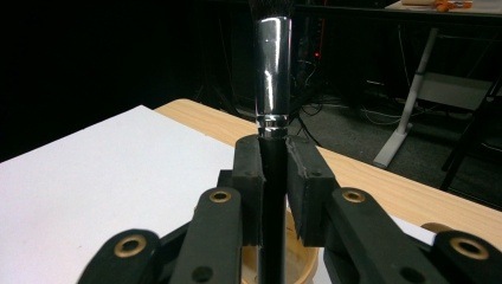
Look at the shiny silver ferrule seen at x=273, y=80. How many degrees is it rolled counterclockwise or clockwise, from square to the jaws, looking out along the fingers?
counterclockwise by 1 deg
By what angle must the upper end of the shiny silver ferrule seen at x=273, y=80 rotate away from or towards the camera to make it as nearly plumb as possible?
turn it towards the camera by 24 deg
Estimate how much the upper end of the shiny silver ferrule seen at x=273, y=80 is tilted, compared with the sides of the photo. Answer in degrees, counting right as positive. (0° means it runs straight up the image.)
0
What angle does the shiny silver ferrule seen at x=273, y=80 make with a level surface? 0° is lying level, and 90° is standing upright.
66 deg
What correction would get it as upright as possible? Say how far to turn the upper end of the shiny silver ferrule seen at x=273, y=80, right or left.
turn it right by 3 deg
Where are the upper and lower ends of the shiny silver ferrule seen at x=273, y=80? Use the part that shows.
x=272, y=17 and x=273, y=136
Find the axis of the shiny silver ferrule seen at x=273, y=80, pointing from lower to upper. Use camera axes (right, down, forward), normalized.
[-0.02, -0.98, -0.19]
